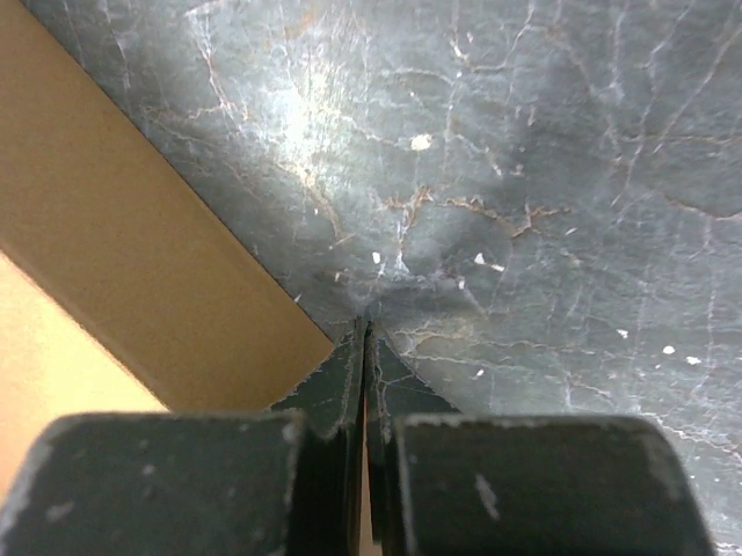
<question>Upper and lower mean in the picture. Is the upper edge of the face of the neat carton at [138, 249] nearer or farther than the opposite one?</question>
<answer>farther</answer>
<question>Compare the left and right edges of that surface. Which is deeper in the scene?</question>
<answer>the right edge</answer>
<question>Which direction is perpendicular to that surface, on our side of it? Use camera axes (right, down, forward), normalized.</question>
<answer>x=0.75, y=-0.45, z=-0.48</answer>
